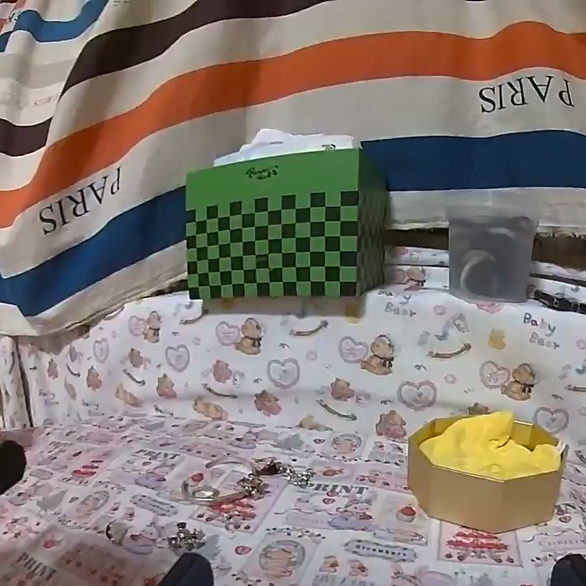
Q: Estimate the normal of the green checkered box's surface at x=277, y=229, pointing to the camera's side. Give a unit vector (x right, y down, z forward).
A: x=-0.38, y=0.13, z=-0.91
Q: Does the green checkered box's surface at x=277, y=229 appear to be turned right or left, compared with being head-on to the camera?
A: left
